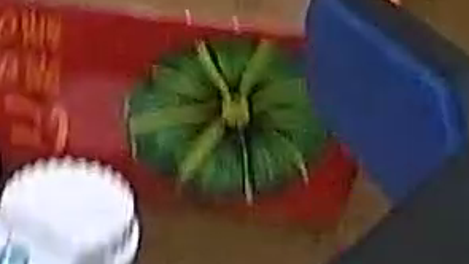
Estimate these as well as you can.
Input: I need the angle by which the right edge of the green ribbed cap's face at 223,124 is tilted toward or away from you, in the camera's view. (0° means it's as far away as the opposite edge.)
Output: 9° toward me
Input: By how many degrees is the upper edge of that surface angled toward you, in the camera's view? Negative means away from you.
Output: 39
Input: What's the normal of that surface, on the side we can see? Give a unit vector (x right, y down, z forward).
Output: [-0.11, 0.63, -0.77]
